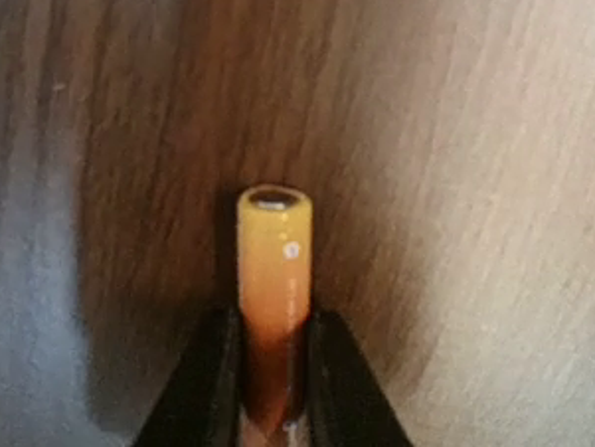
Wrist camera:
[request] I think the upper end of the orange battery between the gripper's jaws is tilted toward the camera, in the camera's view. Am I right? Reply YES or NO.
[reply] YES
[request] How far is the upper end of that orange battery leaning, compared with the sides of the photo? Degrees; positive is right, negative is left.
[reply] -1
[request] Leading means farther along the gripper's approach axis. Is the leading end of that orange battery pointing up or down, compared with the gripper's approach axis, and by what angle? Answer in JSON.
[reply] {"direction": "up", "degrees": 68}
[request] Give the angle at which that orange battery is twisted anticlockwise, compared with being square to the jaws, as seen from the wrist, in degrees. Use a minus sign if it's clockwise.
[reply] 1
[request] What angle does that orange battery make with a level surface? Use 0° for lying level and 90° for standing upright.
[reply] 0 deg
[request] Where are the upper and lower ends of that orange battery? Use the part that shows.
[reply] (272, 186) and (275, 434)
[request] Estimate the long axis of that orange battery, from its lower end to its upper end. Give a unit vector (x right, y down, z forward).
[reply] x=0.00, y=-0.92, z=-0.38
